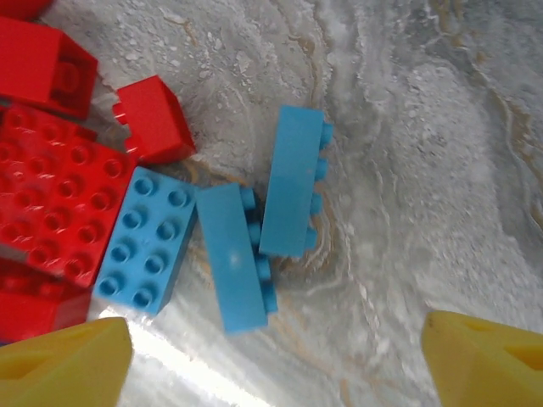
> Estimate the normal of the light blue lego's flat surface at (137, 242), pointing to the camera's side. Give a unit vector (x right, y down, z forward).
[0.05, 0.02, -1.00]
